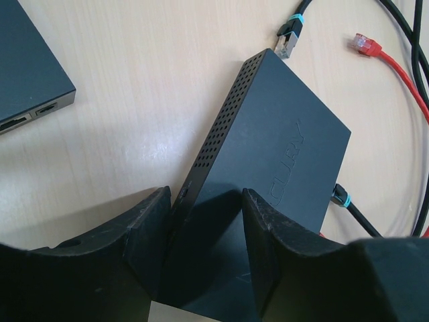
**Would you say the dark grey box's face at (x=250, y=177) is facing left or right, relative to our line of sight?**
right

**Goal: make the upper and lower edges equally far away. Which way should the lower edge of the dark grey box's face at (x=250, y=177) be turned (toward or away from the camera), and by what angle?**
turn it 1° away from the camera

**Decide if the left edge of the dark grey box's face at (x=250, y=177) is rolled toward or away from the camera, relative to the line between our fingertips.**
toward the camera

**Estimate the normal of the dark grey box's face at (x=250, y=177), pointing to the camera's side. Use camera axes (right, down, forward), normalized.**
[0.49, -0.07, -0.87]

